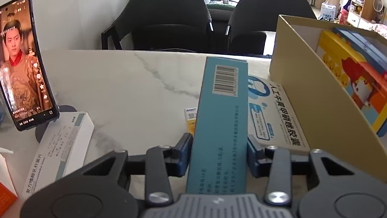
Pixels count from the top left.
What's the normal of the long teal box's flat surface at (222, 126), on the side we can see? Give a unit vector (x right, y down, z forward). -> x=-0.01, y=-0.53, z=-0.85
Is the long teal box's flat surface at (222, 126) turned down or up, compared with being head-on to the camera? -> Up.
